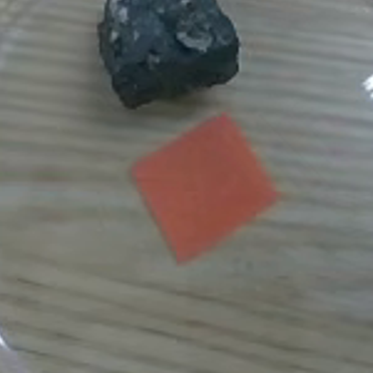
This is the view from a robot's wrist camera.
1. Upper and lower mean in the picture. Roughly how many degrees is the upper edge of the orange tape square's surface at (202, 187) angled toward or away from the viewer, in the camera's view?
7° away
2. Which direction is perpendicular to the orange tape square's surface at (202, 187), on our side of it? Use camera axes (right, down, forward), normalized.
(-0.02, -0.12, -0.99)
